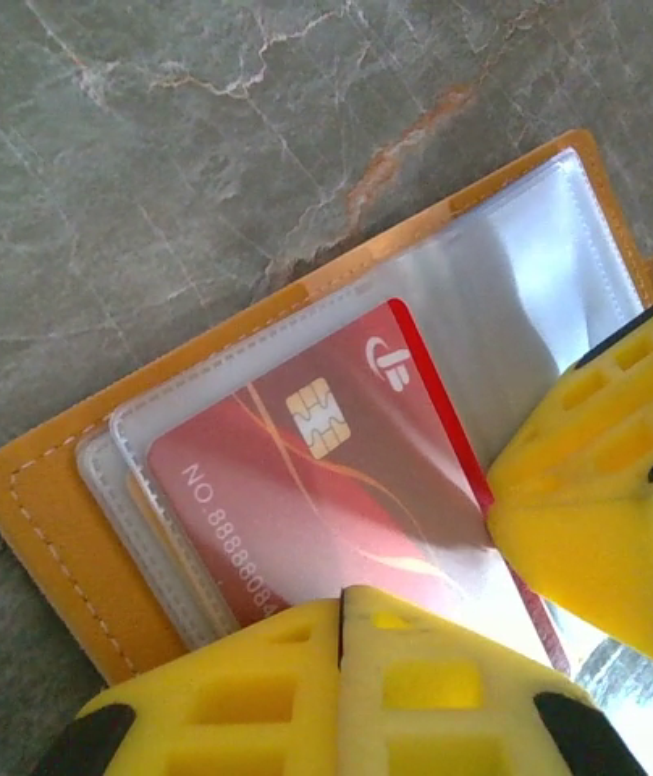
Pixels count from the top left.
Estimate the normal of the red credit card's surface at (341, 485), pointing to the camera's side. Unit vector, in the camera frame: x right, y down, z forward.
[0.56, -0.12, -0.82]
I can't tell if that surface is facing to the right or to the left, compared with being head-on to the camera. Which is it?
Right.
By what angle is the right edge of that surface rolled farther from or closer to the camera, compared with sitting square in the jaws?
37 degrees farther.
